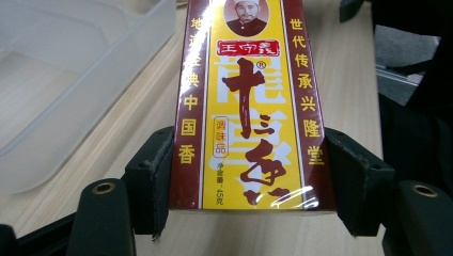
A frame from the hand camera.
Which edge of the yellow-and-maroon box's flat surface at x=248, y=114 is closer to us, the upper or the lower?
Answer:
Lower
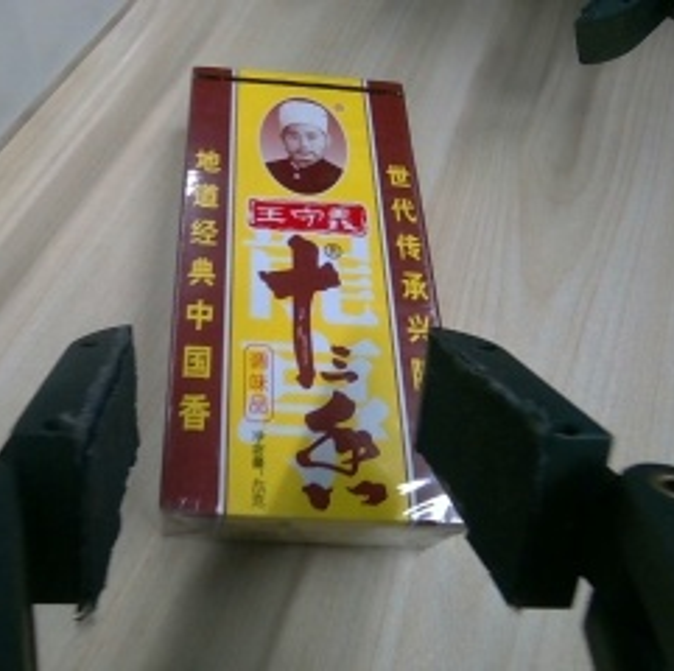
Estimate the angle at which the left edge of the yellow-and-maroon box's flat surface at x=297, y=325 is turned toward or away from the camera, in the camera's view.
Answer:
12 degrees toward
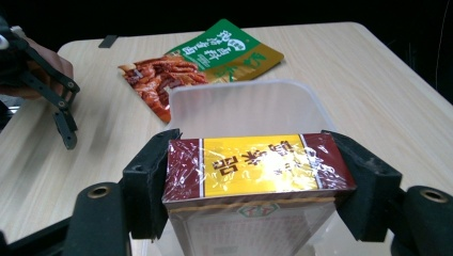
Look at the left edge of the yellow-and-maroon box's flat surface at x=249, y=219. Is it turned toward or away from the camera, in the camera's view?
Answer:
Toward
